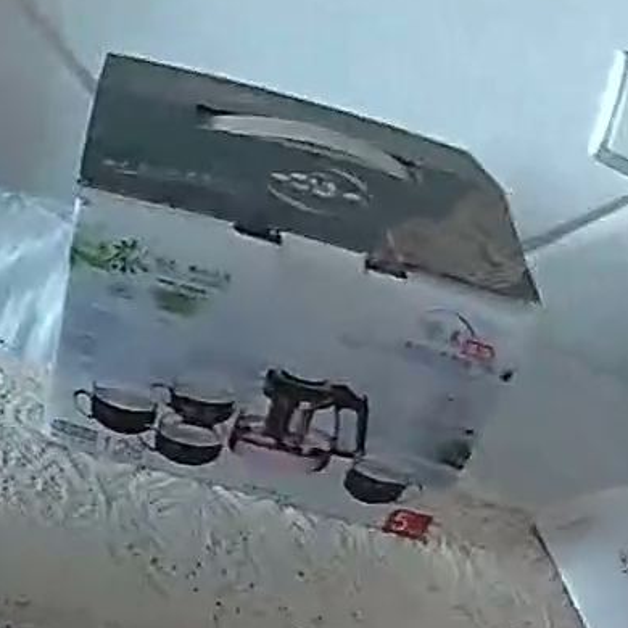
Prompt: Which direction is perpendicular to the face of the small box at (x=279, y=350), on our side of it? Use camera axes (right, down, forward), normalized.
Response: [0.06, 0.56, -0.83]

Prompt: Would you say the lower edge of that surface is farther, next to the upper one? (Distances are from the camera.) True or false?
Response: True.

